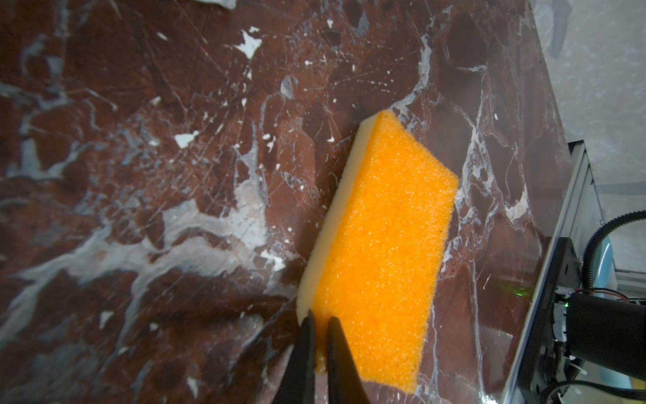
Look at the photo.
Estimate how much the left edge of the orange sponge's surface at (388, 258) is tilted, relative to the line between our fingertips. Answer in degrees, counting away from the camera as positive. -28
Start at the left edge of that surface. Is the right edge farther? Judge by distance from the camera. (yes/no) yes
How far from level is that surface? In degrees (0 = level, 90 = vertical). 3°
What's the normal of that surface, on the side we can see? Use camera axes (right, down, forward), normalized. x=0.48, y=-0.09, z=-0.87
